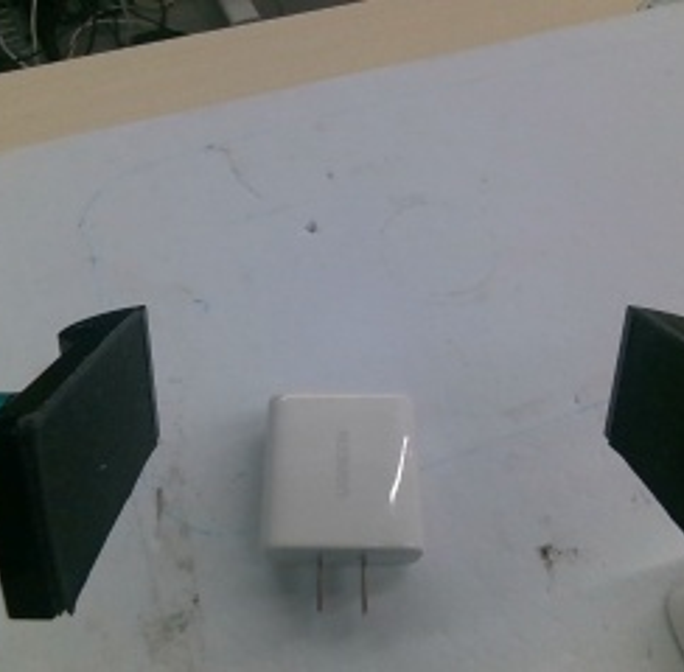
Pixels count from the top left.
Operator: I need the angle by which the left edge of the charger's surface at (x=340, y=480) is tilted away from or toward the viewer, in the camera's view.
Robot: 3° toward.
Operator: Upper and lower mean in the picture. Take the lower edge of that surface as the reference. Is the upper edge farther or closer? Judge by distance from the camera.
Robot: Farther.
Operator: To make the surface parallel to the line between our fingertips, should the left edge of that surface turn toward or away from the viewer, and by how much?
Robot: Turn it 2° away from the viewer.
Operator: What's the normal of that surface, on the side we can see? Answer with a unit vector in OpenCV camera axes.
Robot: [0.05, -0.52, -0.85]
